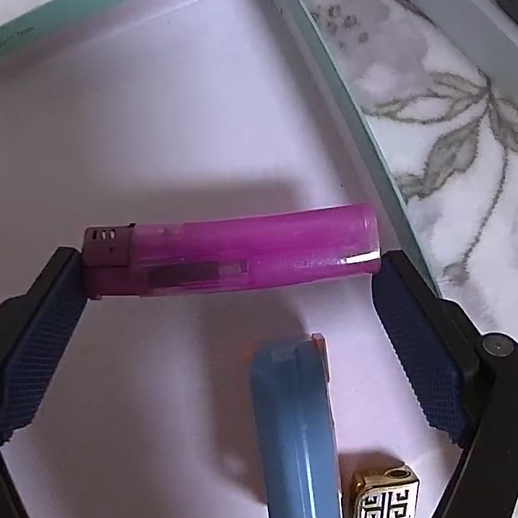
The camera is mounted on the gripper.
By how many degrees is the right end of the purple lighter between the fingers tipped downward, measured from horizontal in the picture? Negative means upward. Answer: -6
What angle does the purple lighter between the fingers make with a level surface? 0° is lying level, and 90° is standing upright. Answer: 6°
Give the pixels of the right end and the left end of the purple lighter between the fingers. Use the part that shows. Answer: [379, 235] and [82, 268]
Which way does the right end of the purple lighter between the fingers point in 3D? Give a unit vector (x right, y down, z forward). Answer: [0.99, -0.12, 0.03]
